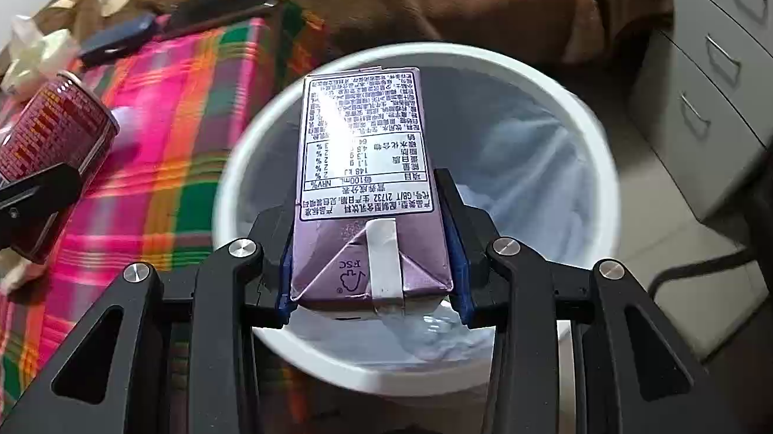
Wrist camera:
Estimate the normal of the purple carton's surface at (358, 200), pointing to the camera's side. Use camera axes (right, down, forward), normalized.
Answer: (-0.11, -0.33, -0.94)
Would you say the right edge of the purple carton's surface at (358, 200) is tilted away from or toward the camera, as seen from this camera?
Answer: Toward the camera.
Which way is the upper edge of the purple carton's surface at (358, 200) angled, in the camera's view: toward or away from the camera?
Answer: Away from the camera.
